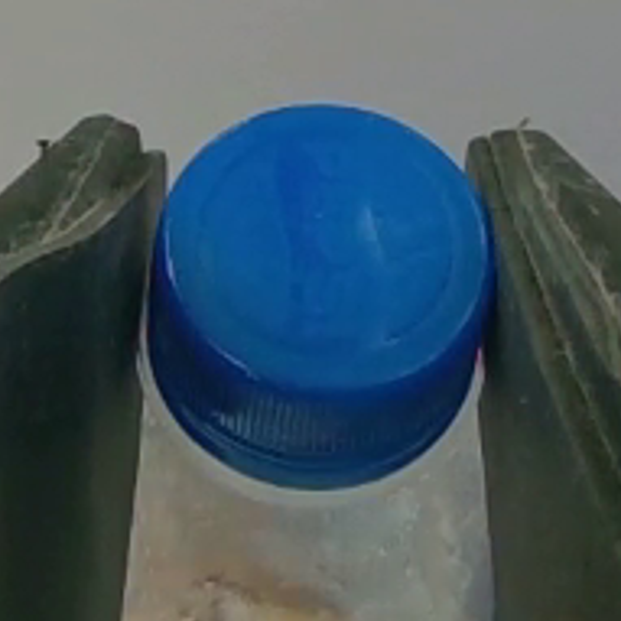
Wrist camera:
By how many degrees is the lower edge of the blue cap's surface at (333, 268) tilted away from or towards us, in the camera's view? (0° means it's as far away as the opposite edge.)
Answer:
Towards us by 24°.
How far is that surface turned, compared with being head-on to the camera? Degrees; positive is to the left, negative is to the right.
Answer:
-6
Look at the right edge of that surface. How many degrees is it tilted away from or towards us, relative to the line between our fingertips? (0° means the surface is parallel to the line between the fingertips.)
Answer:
Away from us by 5°.
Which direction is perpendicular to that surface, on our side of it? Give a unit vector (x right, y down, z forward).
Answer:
x=0.08, y=-0.38, z=-0.92
